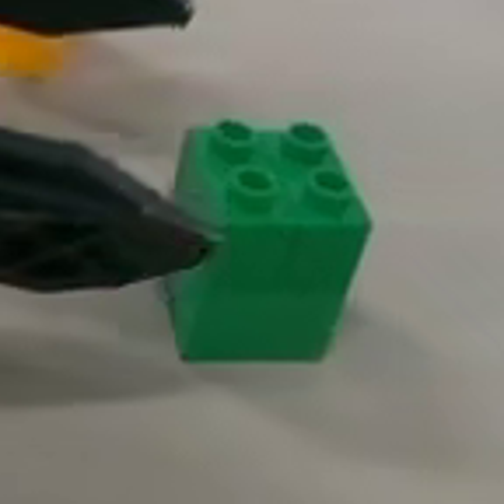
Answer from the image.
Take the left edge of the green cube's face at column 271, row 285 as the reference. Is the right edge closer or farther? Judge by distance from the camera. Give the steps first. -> Normal (right, down, forward): [0.32, 0.64, -0.70]
Result: farther
